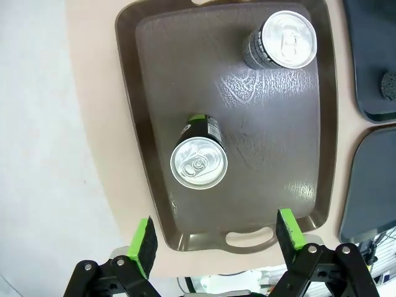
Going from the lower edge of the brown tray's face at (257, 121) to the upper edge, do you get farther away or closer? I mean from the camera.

closer

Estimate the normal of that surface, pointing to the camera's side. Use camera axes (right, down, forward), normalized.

x=-0.02, y=0.34, z=-0.94

